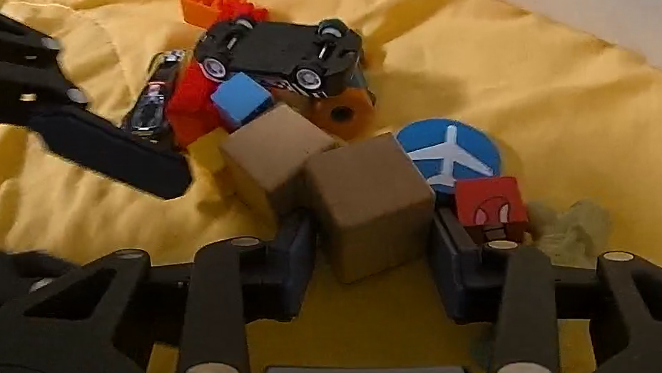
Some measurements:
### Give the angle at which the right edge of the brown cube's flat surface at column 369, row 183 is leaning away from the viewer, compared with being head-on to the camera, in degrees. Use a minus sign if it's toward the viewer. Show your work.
Normal (right, down, forward): [-0.06, -0.59, -0.80]
Result: 0

